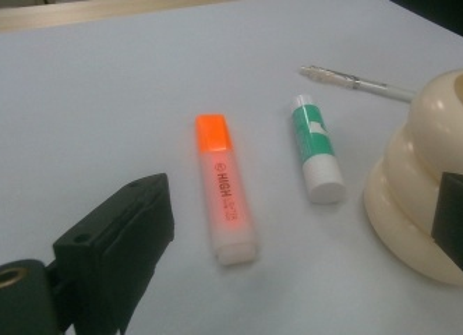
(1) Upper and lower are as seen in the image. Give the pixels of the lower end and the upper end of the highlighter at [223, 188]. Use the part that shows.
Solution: [239, 263] and [207, 113]
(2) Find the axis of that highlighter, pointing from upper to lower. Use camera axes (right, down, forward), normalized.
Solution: (0.18, 0.75, -0.63)
